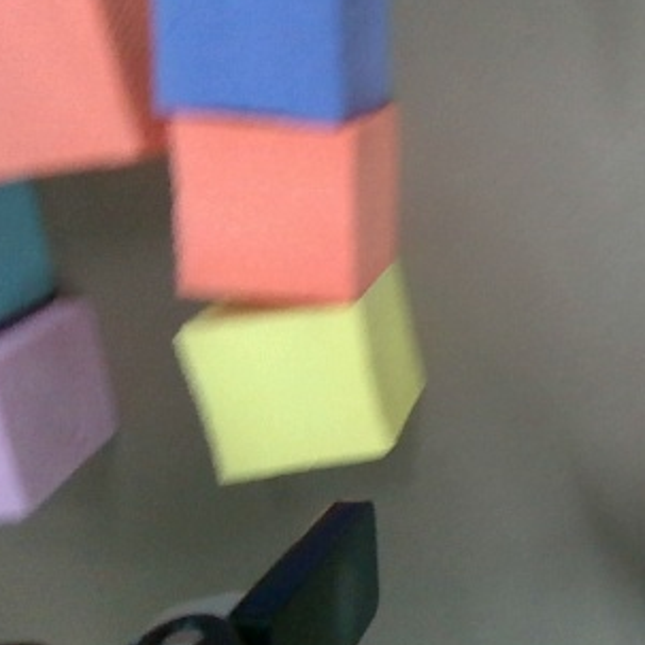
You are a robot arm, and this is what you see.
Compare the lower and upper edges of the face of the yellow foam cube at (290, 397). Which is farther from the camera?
lower
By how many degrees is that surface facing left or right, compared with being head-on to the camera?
left by 19 deg
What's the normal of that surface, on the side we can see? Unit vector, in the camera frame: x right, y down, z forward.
[-0.28, 0.37, -0.89]
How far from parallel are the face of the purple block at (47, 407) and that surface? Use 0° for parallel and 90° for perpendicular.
90 deg
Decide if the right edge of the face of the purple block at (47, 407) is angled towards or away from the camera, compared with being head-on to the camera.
away
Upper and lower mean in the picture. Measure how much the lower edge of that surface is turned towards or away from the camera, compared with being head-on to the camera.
towards by 4 deg
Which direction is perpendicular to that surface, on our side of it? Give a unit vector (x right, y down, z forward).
[0.95, -0.07, -0.31]
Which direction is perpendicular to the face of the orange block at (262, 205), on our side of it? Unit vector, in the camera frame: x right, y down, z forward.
[-0.28, 0.35, -0.90]
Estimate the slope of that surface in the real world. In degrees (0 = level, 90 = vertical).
2 deg
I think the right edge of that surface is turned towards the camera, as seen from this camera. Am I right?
yes
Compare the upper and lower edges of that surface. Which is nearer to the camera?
upper
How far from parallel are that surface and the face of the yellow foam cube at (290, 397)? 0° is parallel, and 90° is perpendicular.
1 deg
